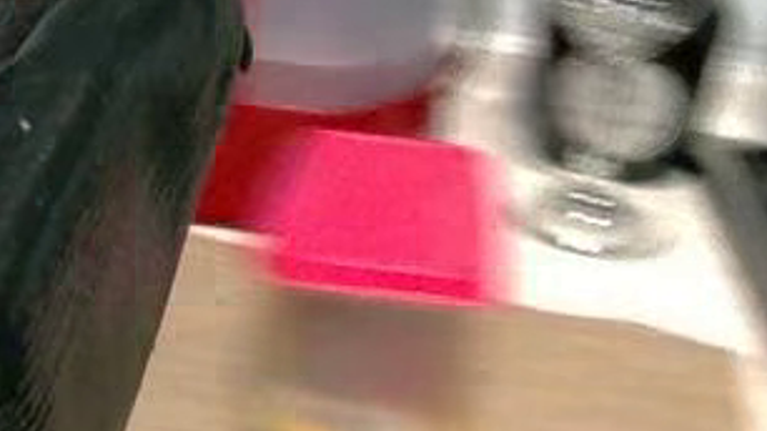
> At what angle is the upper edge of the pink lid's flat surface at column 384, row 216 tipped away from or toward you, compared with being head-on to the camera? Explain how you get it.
Normal (right, down, forward): [0.11, -0.90, -0.43]
Result: away by 64 deg
